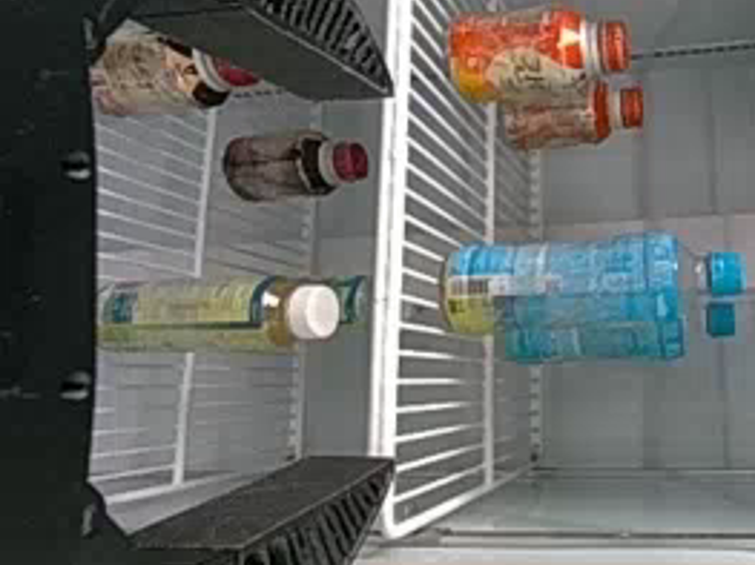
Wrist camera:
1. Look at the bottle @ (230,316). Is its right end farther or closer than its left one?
closer
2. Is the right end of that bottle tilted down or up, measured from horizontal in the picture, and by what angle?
2° up
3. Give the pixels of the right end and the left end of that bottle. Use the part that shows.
(340,312) and (98,320)
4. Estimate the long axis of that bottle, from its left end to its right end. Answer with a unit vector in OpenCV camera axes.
(0.92, -0.03, -0.39)
